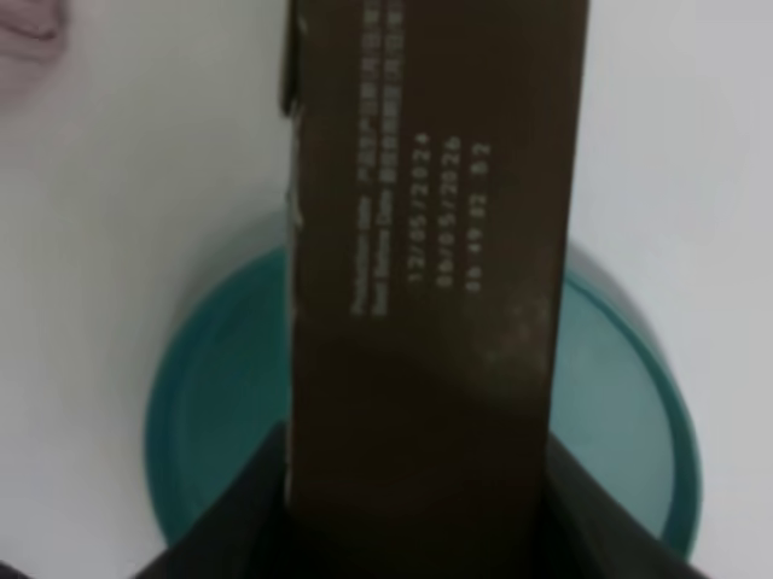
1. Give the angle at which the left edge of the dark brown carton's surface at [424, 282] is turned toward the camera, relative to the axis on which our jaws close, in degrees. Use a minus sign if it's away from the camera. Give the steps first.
Normal (right, down, forward): (0.03, 0.15, -0.99)
Line between the fingertips: (1.00, 0.01, 0.03)
Result: 0
